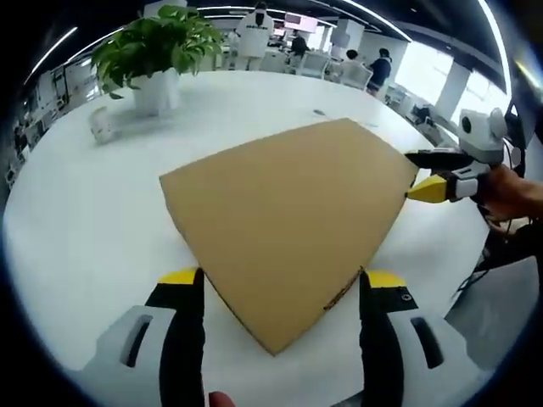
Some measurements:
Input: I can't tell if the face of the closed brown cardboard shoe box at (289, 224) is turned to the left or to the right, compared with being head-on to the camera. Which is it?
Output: right
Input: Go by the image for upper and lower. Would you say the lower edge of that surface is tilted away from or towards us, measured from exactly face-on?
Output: towards
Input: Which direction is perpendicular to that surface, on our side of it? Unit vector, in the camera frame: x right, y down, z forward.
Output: [0.12, -0.61, -0.78]
